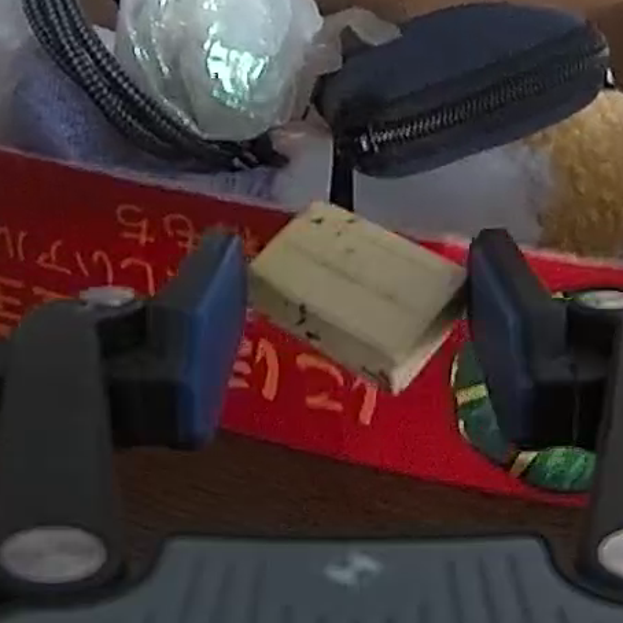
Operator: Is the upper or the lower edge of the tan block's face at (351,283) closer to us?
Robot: lower
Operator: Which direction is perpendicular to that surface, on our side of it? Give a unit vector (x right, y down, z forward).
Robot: [-0.11, -0.66, -0.75]
